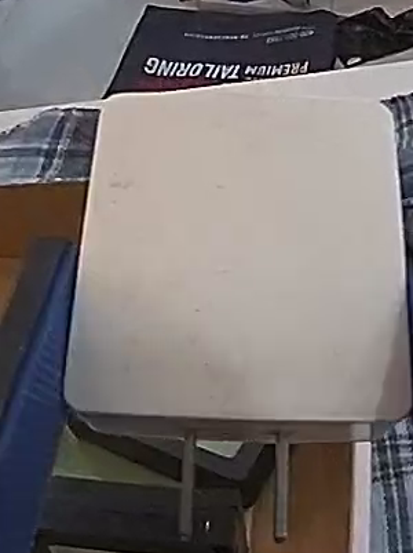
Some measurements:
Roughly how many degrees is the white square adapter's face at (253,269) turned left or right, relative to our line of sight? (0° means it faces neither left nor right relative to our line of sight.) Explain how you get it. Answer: Normal (right, down, forward): (-0.10, -0.31, -0.95)
Result: 3 degrees left.
